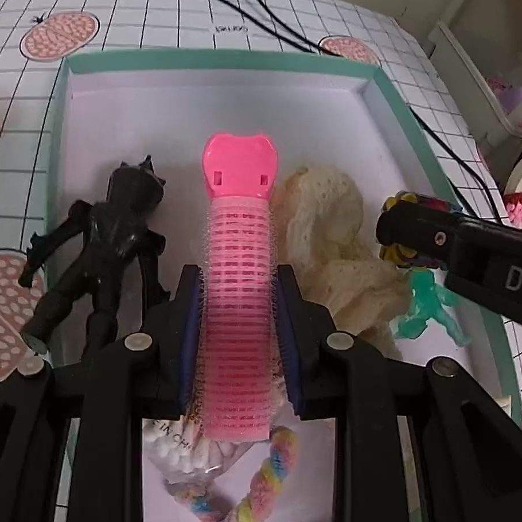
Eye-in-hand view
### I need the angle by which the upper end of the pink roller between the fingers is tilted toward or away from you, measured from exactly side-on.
away by 7°

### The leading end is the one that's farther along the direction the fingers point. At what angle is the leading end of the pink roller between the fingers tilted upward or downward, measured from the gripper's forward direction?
up by 52°

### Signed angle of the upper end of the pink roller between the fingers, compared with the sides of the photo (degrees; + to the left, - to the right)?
-1

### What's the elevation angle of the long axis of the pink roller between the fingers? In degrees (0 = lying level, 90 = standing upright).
9°

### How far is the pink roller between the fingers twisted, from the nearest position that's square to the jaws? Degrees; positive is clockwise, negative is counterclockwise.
1

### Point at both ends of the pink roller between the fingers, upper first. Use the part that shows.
(240, 133) and (236, 442)

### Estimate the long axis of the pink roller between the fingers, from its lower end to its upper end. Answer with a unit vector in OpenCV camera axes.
[-0.01, -0.98, 0.18]

